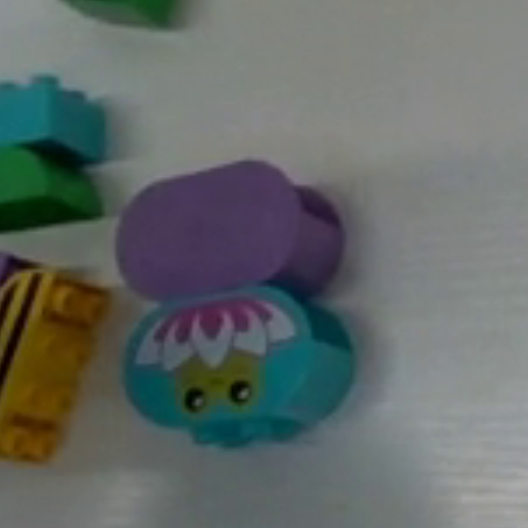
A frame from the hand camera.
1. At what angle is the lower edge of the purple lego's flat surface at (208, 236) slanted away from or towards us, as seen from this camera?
14 degrees towards us.
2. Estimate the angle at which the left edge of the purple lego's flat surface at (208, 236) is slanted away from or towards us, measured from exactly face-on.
30 degrees away from us.
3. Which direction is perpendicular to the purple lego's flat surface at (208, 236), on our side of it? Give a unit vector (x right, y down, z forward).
x=-0.45, y=-0.20, z=-0.87
